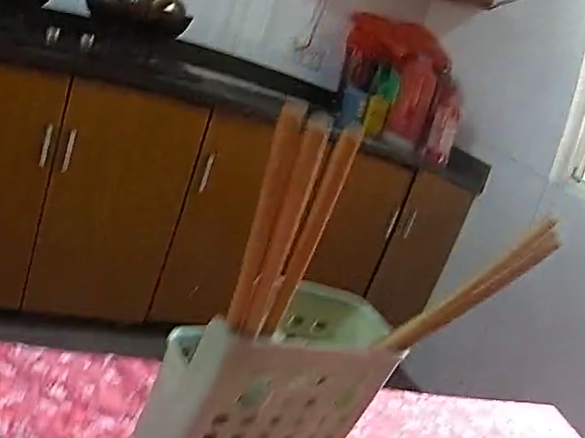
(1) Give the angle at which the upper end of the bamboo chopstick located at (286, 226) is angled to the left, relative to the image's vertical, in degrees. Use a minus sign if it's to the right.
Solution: -19
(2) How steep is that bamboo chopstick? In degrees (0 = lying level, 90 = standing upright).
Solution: 62 degrees
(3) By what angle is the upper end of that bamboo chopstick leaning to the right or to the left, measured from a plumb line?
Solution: left by 3 degrees
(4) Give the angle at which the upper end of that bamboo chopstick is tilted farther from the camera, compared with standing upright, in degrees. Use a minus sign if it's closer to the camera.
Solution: -28
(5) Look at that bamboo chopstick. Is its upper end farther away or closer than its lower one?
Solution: closer
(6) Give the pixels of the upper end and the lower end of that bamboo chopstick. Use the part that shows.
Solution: (320, 118) and (247, 333)
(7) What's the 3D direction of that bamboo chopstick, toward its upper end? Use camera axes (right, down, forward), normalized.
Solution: (0.26, -0.71, -0.65)
